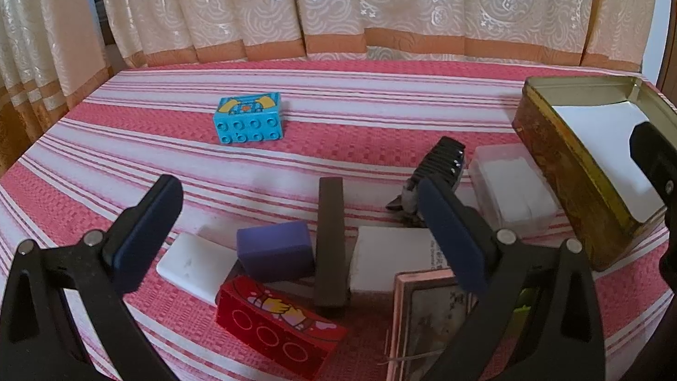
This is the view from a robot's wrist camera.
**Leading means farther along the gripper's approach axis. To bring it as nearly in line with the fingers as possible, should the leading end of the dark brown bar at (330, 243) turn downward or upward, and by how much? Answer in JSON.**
{"turn": "down", "degrees": 14}

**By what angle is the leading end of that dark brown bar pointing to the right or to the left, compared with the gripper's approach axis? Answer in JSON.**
{"direction": "right", "degrees": 4}

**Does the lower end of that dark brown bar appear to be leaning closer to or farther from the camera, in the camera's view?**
Closer.

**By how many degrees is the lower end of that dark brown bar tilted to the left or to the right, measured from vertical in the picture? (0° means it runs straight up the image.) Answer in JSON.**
{"direction": "none", "degrees": 0}

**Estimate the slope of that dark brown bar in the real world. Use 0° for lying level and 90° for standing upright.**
1°.

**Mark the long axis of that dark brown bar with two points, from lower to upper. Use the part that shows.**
(329, 308) and (329, 177)

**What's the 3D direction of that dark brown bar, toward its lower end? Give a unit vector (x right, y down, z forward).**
(0.04, 0.75, -0.66)

